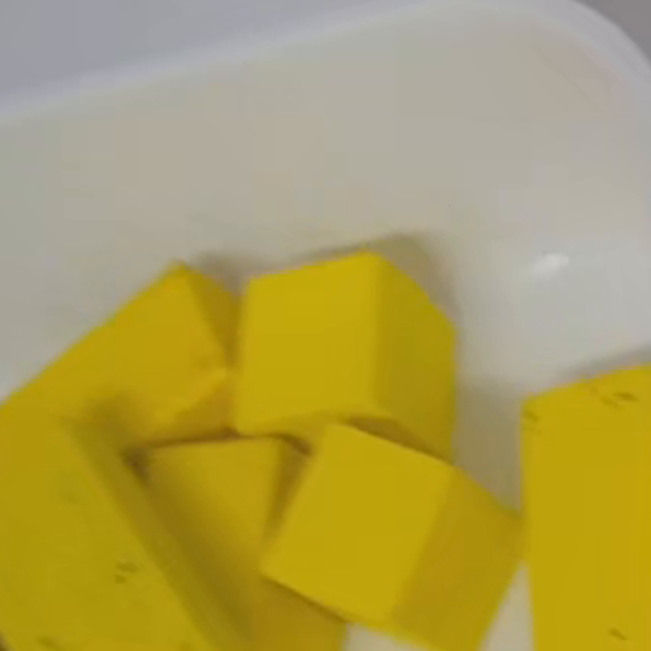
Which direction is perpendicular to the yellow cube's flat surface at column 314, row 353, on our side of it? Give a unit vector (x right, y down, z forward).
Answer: [-0.44, -0.49, -0.75]
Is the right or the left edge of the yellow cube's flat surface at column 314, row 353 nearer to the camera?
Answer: Right
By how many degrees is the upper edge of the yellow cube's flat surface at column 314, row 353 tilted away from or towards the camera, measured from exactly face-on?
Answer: Away by 32 degrees
